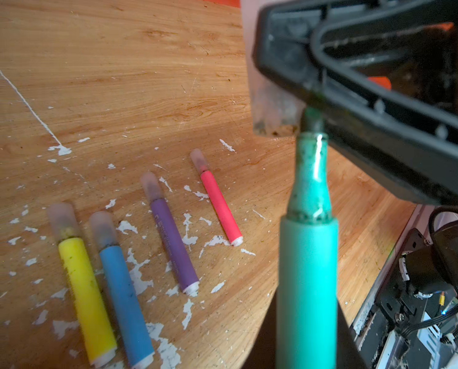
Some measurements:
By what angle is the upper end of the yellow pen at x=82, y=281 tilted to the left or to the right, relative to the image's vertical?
To the left by 17 degrees.

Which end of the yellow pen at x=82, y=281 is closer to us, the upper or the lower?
The lower end.

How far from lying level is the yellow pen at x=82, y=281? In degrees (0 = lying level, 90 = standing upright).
0 degrees.

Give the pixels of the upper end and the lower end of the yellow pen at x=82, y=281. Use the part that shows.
x=57, y=203 and x=107, y=362

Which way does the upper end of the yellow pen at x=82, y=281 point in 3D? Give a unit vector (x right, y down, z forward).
(-0.46, -0.80, 0.39)

